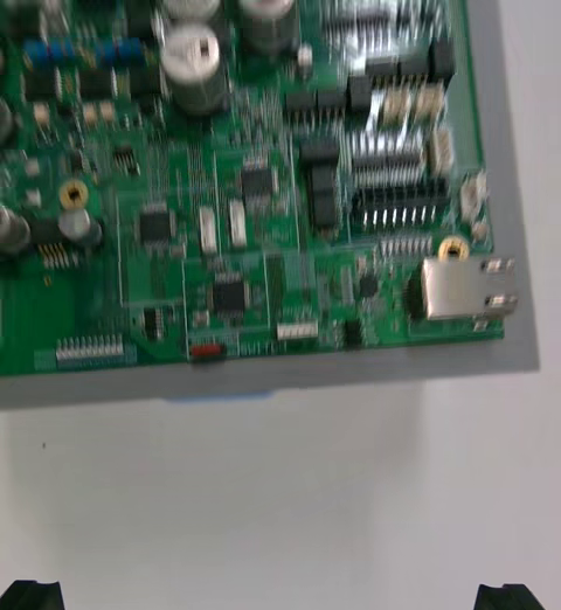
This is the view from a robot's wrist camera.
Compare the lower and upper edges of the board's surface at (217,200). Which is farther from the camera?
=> the upper edge
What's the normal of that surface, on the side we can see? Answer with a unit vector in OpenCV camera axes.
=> [-0.05, -0.20, -0.98]
